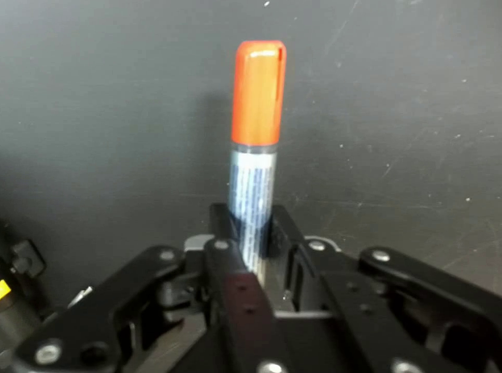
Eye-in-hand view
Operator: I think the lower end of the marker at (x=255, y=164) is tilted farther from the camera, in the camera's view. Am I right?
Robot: Yes
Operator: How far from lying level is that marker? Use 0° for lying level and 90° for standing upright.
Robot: 3°
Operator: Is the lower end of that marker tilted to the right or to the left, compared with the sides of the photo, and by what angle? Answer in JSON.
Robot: {"direction": "left", "degrees": 3}
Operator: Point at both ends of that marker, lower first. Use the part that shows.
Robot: (x=248, y=282) and (x=261, y=40)
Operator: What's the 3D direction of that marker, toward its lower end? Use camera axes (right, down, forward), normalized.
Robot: x=-0.05, y=0.95, z=0.31
